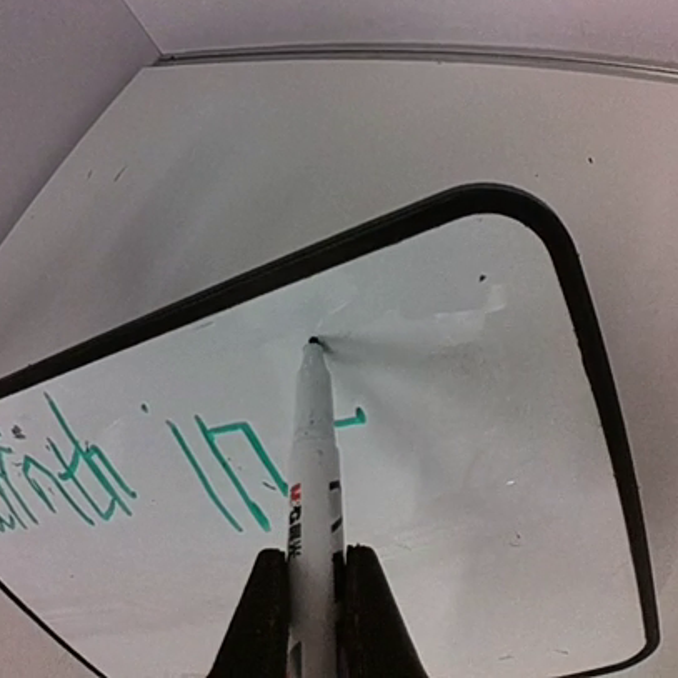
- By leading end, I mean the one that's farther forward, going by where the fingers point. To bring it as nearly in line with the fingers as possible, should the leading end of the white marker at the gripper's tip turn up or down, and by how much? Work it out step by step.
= Ends: upper (315, 339); lower (314, 677)
Axis, lower to upper (right, down, forward): [-0.03, -0.56, 0.82]
Fingers: [-0.03, -0.54, 0.84]
Result: Turn it down by 2°.
